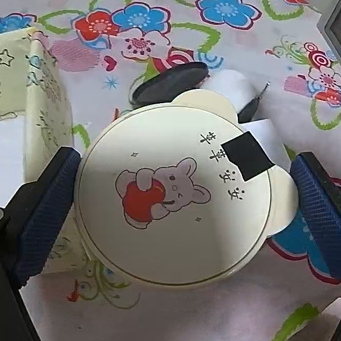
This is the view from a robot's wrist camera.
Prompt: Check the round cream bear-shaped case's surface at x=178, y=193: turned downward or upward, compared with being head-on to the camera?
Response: upward

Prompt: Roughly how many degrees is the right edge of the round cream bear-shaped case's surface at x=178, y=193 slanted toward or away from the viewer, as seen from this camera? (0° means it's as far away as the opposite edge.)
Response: 0°

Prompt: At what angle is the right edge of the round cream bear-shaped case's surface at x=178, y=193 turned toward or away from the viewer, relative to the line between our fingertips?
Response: 0°

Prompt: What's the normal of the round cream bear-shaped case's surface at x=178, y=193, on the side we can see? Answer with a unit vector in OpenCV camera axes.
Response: x=-0.02, y=-0.31, z=-0.95

